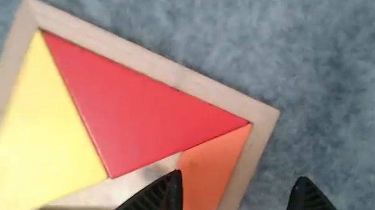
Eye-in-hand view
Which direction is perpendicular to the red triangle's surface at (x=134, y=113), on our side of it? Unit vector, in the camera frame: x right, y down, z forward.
x=0.05, y=-0.06, z=-1.00
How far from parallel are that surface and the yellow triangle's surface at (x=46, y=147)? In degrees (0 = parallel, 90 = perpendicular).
3°
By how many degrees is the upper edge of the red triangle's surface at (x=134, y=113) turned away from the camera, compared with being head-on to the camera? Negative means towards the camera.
2
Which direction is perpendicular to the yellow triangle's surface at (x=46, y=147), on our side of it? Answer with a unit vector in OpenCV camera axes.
x=0.01, y=-0.03, z=-1.00
